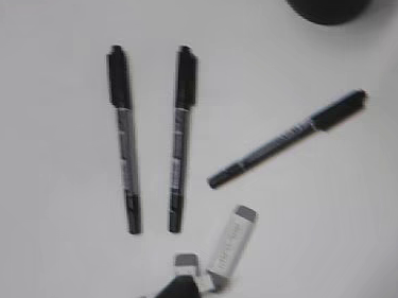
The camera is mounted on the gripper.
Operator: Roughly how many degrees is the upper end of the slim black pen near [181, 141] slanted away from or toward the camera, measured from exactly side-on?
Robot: away by 15°
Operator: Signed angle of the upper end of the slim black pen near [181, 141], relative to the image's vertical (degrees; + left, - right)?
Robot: -5
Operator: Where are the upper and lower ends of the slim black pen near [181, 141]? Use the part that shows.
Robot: [188, 47] and [173, 232]
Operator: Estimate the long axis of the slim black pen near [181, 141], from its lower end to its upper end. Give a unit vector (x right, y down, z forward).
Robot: x=0.09, y=-0.97, z=0.23
